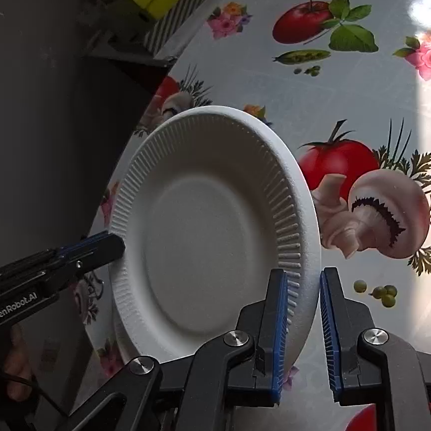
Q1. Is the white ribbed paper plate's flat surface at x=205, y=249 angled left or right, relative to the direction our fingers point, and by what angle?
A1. left by 30 deg

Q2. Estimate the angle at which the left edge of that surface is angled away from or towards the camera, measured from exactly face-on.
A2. away by 45 deg

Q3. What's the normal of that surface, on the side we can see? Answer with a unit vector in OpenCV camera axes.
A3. [-0.68, -0.12, -0.72]

